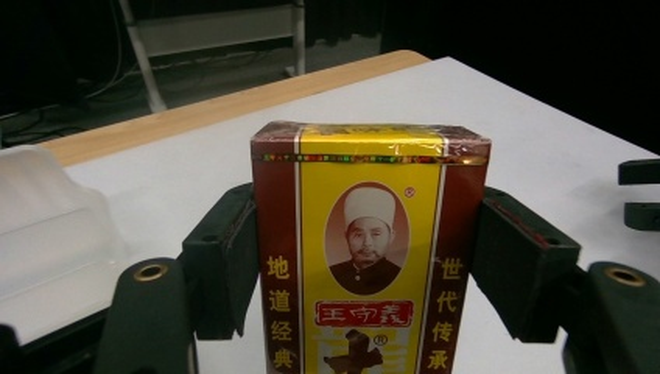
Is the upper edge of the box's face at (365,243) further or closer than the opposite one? Closer.
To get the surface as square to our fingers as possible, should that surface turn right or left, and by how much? Turn it right by 1°.
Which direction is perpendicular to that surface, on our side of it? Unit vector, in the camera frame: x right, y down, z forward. (-0.02, 0.29, -0.96)
